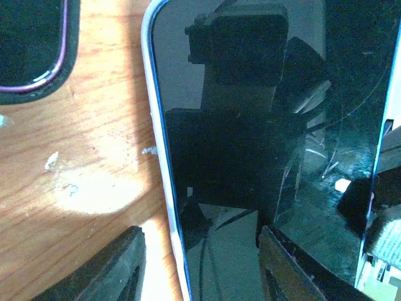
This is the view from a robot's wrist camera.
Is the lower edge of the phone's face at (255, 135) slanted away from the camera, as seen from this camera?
yep
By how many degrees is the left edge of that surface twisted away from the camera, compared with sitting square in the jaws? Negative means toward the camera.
4
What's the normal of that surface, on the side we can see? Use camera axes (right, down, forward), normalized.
(-0.07, 0.33, -0.94)
